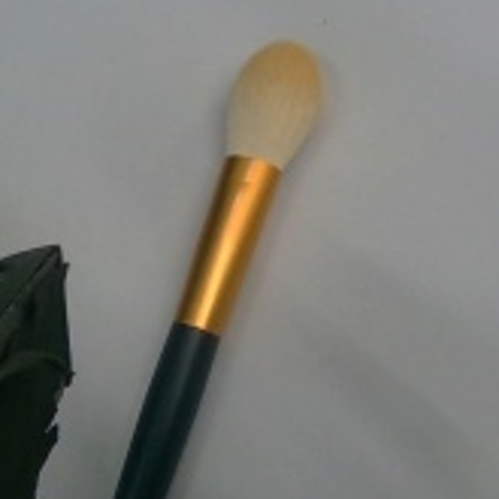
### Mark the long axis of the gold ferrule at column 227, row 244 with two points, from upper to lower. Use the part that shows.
column 255, row 158 and column 200, row 328

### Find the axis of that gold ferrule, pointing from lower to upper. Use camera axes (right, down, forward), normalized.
x=0.29, y=-0.91, z=0.29

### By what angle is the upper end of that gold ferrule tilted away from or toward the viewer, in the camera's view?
17 deg away from the viewer

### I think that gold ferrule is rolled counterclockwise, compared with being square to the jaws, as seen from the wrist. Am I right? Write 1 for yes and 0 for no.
0

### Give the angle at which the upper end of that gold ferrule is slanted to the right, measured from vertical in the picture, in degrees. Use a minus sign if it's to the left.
18

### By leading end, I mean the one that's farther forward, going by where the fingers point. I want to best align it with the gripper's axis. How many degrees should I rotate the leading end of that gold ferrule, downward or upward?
Turn it 56 deg downward

